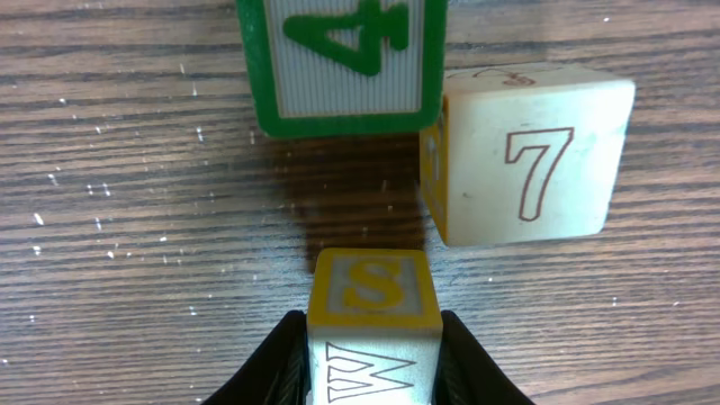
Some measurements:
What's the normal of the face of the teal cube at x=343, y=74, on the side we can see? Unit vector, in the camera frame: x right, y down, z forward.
x=0.00, y=0.45, z=-0.89
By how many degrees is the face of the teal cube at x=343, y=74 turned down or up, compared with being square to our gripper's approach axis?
1° down.
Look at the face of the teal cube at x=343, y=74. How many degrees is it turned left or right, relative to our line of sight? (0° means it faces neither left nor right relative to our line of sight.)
2° left.
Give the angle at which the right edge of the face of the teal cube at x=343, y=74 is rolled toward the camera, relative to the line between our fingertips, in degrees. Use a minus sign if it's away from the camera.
-1
